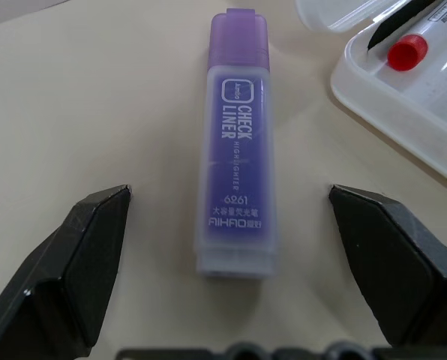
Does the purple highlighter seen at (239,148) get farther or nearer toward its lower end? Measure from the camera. nearer
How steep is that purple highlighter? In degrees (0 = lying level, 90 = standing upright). 2 degrees
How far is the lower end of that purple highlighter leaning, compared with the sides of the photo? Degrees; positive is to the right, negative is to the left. -1
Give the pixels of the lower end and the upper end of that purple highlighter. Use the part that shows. (236,276) and (241,8)
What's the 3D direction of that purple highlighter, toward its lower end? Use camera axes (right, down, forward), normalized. x=-0.04, y=0.90, z=-0.44
